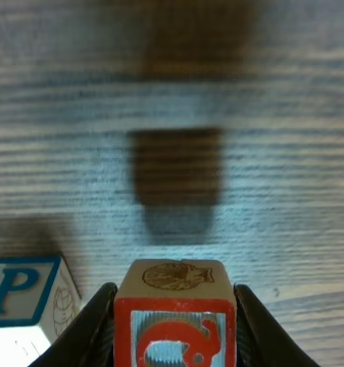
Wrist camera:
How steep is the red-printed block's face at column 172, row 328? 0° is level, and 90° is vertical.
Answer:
33°
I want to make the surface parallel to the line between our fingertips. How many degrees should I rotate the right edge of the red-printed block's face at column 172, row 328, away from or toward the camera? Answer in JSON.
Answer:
{"turn": "away", "degrees": 1}
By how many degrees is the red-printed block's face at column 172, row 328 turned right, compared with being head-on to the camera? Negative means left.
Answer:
-2
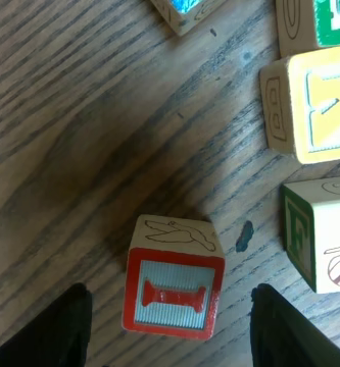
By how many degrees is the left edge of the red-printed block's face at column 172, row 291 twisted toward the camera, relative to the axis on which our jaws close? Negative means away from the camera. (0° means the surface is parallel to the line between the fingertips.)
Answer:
-1
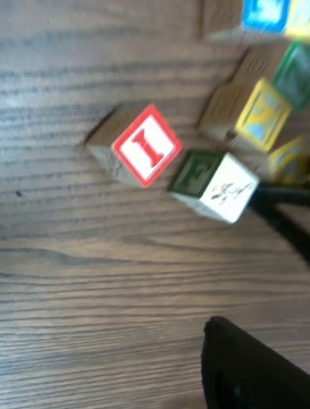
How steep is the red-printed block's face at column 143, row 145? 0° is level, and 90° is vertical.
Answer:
1°
